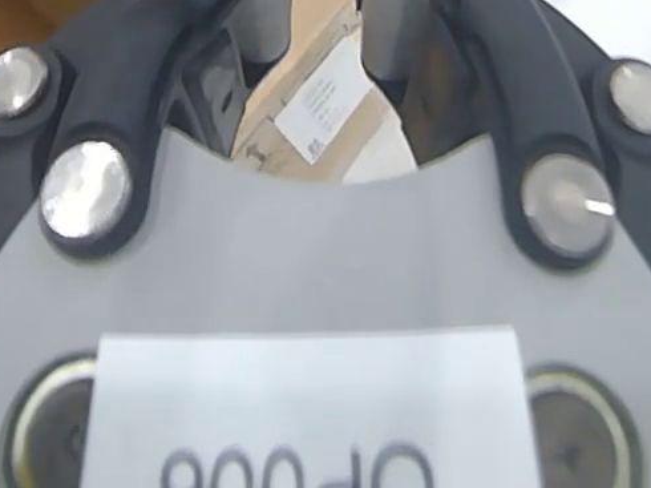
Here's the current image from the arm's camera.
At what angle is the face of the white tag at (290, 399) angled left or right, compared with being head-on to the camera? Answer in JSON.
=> {"direction": "left", "degrees": 2}
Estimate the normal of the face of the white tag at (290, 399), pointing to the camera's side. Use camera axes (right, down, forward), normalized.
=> (0.00, -0.22, -0.97)
